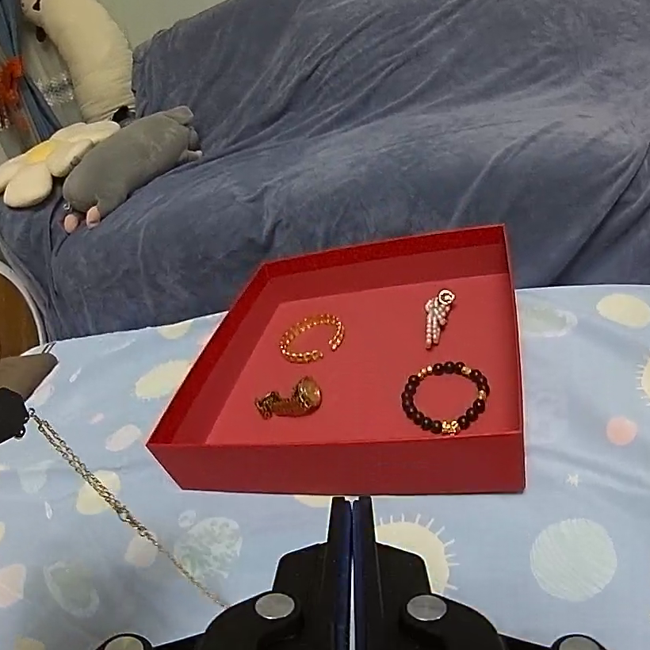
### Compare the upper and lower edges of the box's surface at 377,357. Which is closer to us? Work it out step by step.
Normal (right, down, forward): (-0.32, -0.79, -0.52)
Result: Lower.

